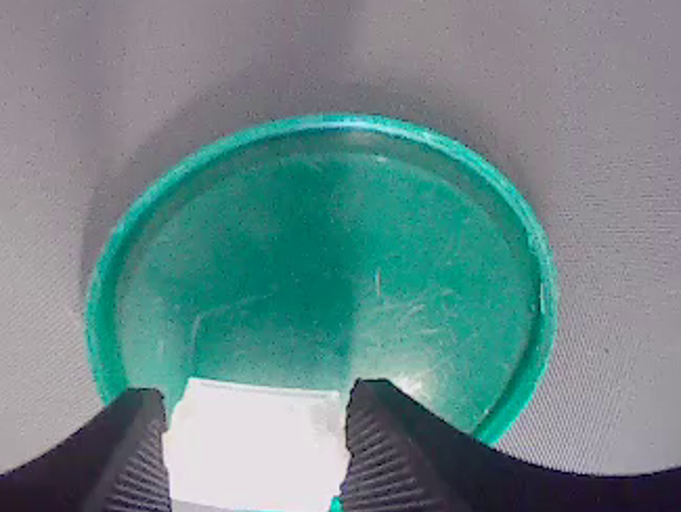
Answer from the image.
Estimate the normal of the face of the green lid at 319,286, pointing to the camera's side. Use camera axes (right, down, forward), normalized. x=0.08, y=0.28, z=-0.96
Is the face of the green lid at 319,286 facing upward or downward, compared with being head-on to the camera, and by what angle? downward by 20°
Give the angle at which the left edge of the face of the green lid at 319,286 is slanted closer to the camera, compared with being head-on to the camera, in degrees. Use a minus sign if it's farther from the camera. 3
